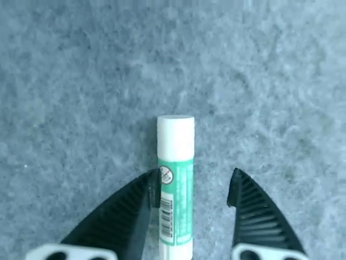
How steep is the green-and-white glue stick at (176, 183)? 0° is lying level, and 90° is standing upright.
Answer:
3°
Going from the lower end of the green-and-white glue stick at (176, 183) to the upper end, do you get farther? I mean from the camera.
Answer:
Nope
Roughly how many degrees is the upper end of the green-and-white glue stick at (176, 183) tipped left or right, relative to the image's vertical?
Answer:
1° left
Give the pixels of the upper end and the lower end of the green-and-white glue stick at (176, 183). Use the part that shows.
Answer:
(175, 115) and (177, 259)
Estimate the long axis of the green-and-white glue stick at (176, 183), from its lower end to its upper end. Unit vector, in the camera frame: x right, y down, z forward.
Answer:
(-0.02, -0.98, -0.21)
